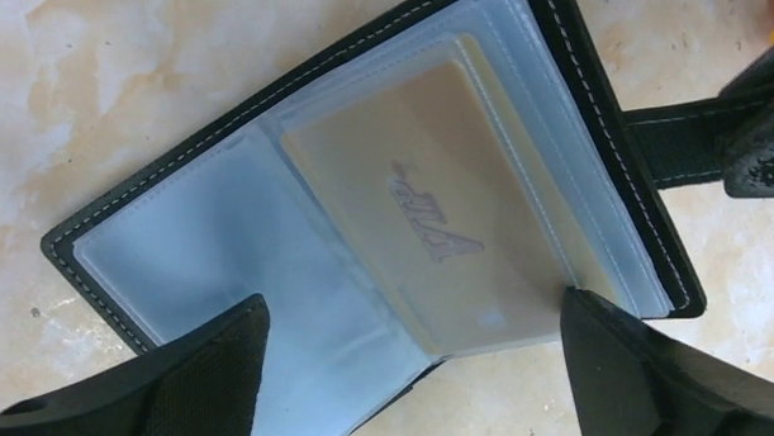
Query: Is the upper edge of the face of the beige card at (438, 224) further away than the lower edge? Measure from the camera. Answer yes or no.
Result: No.
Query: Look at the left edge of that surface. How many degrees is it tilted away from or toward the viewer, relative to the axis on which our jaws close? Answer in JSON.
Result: {"direction": "away", "degrees": 16}
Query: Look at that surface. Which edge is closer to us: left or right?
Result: The right edge.
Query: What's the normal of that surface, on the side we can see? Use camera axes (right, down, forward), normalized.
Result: x=-0.33, y=0.56, z=-0.76
